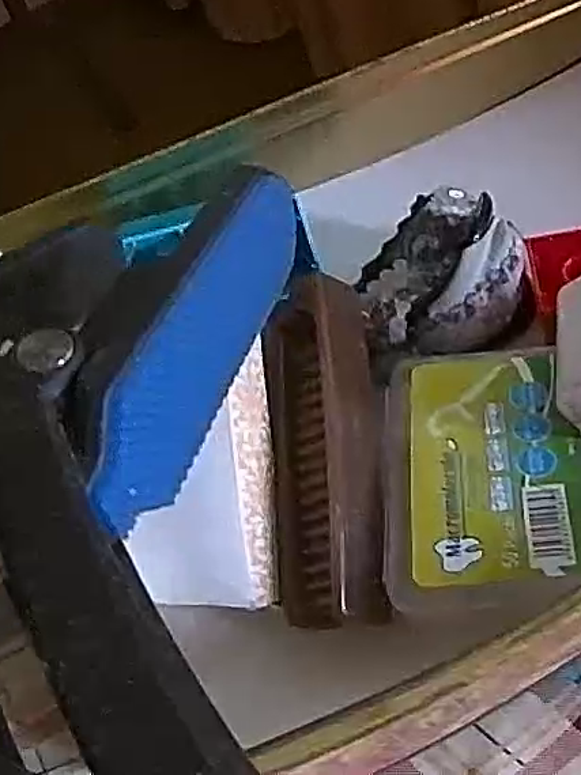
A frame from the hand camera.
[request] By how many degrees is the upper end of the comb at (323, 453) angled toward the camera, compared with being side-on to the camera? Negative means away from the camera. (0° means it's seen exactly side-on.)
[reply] -19
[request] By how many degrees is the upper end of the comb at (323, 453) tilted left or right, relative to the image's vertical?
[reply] 5° left
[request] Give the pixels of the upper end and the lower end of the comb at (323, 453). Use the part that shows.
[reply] (313, 273) and (343, 630)
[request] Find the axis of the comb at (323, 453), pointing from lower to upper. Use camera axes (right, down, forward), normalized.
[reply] (0.00, -0.92, 0.39)
